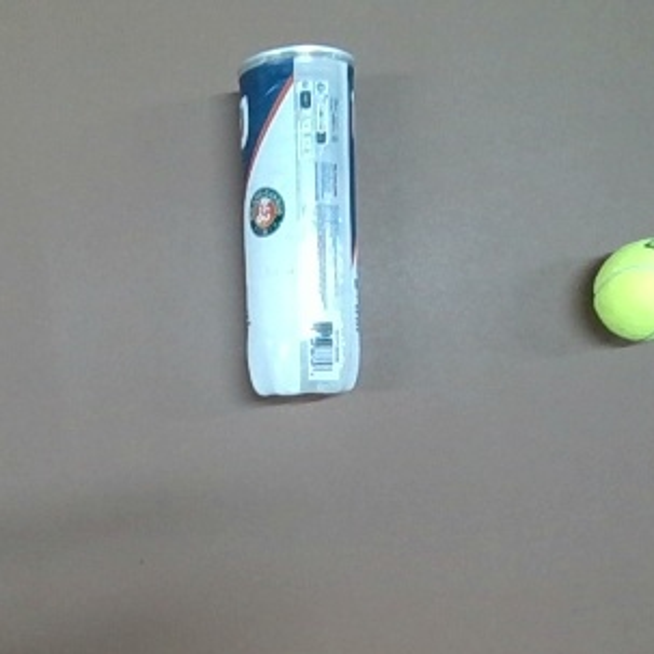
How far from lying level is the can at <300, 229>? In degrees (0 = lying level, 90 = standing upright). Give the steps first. Ends: lower <304, 392>; upper <296, 46>
Axis, upper to lower (right, down, forward): (0.03, 1.00, -0.03)
Up: (0.11, -0.05, -0.99)
Result: 1 deg
